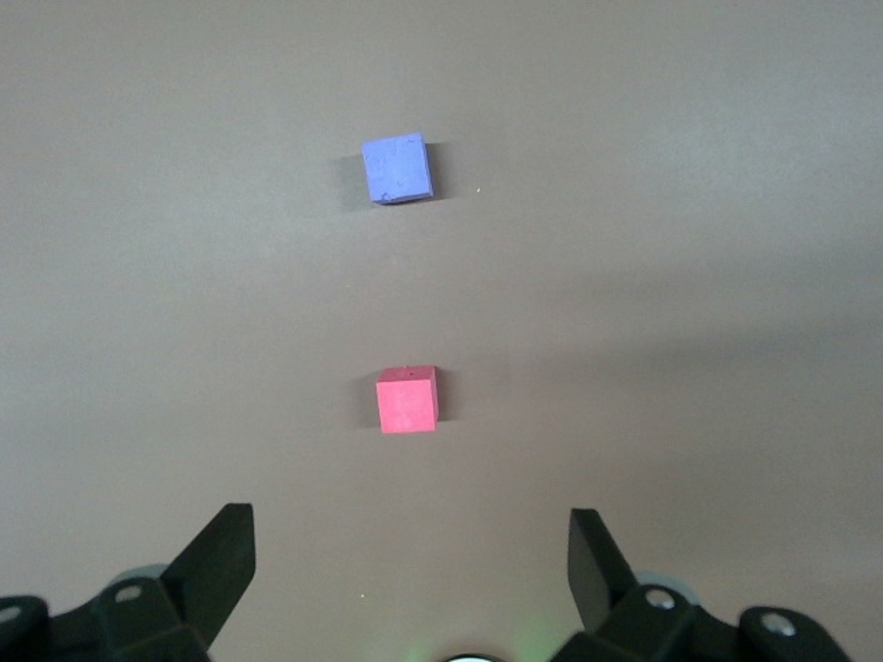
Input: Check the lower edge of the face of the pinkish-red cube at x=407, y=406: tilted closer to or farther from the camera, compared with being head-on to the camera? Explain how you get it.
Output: Normal (right, down, forward): (-0.09, 0.19, -0.98)
Result: farther from the camera
